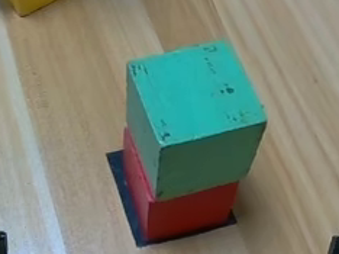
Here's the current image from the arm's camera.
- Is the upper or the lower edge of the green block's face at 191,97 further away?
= upper
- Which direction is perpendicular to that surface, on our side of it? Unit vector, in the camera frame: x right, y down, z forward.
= x=0.07, y=-0.61, z=-0.79
